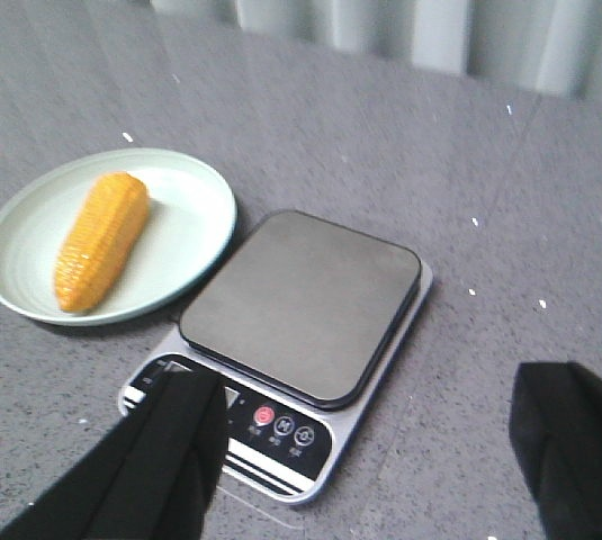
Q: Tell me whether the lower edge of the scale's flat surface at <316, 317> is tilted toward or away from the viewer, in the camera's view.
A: toward
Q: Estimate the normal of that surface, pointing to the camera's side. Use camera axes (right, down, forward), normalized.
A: [-0.10, -0.64, -0.76]
